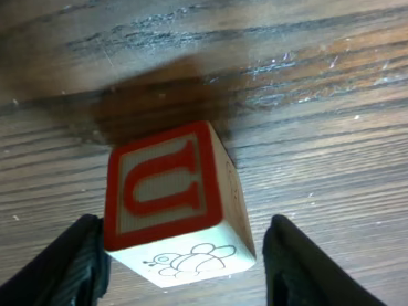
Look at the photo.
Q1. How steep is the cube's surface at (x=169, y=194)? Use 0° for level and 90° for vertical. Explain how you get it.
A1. Normal (right, down, forward): [-0.29, -0.42, -0.86]
Up: [0.12, 0.79, -0.60]
Result: 81°.

